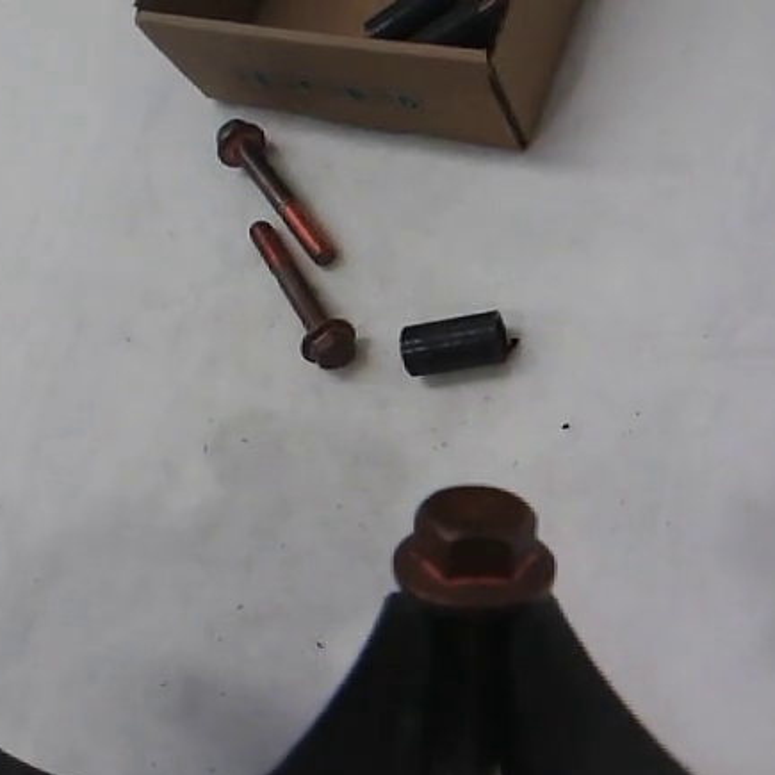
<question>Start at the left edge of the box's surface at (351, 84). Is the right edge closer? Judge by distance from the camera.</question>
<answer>yes</answer>
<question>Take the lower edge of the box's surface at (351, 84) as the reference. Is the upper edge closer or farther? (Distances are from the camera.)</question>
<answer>closer</answer>
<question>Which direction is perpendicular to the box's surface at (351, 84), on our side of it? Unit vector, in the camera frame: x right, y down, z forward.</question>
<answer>x=-0.34, y=0.93, z=-0.14</answer>
